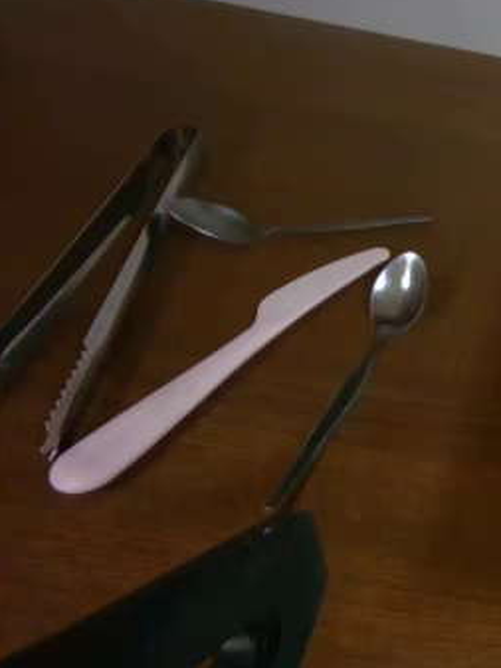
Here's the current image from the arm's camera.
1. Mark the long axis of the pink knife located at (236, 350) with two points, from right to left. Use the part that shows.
(376, 238) and (59, 491)
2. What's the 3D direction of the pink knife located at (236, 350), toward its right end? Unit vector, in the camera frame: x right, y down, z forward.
x=0.65, y=-0.59, z=0.47
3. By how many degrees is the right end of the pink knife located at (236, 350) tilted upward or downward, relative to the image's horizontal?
Up by 39 degrees
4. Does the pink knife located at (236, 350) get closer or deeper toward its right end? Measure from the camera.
Deeper
